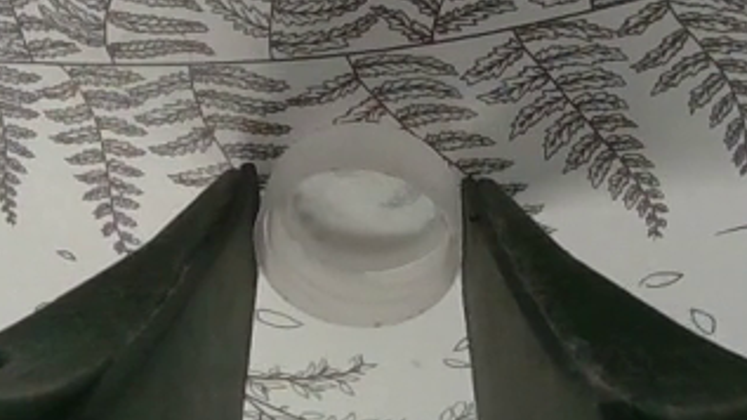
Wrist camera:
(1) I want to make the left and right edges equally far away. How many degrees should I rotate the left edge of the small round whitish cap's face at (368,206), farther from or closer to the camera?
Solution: Turn it 7 degrees closer to the camera.
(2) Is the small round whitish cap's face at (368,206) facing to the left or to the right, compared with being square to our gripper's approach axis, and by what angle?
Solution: 6 degrees to the left.
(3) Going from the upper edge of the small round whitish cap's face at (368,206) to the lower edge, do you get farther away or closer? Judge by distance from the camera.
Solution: Farther away.
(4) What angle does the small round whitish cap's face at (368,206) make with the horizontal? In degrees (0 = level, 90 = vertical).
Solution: 2 degrees.
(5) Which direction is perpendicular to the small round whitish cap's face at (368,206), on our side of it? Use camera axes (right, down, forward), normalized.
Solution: [-0.10, 0.60, -0.79]
